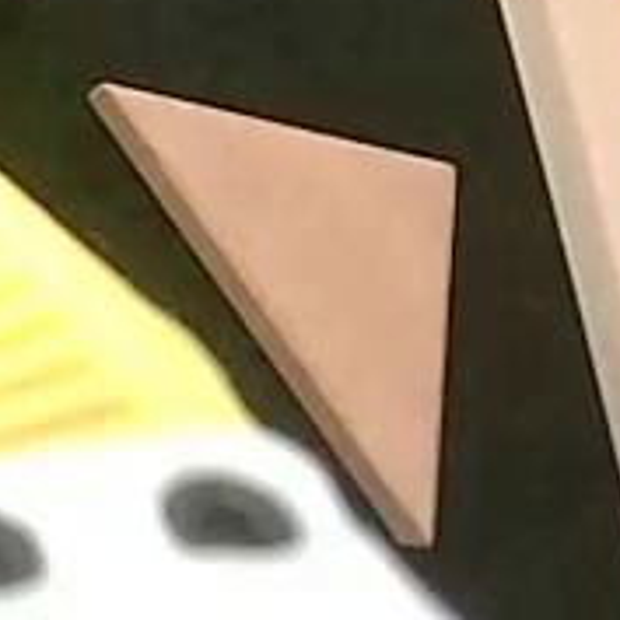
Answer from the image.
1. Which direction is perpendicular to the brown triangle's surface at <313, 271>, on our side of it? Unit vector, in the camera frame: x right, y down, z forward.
[0.31, -0.07, -0.95]
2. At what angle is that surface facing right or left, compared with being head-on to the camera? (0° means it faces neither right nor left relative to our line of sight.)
18° right
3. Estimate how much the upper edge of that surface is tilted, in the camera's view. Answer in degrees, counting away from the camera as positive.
5
